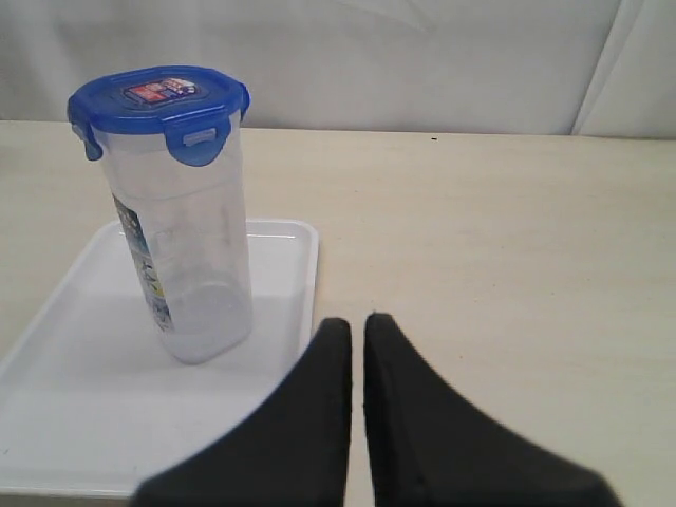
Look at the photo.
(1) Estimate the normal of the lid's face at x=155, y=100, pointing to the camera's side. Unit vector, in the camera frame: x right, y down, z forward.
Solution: [0.02, -0.80, -0.59]
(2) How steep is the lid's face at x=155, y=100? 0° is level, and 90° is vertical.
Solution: 0°
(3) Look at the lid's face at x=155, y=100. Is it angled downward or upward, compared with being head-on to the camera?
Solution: up
